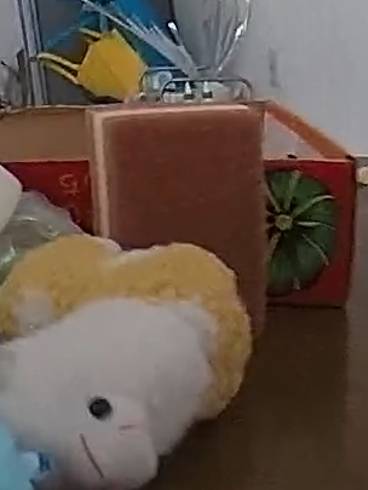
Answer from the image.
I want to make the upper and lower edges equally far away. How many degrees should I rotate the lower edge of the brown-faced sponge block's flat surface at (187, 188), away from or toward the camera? Turn it toward the camera by 9 deg.
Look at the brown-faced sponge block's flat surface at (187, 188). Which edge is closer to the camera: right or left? Left.
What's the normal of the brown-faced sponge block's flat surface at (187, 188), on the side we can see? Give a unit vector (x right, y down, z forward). (0.27, 0.21, -0.94)
